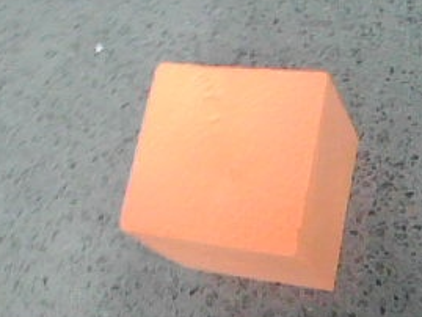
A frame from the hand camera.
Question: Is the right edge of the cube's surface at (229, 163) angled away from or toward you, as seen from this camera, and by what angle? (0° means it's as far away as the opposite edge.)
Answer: 17 degrees toward me

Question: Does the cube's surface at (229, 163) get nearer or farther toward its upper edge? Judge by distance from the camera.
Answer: farther

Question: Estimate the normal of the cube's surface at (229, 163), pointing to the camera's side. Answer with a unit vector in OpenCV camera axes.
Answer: x=-0.30, y=-0.34, z=-0.89

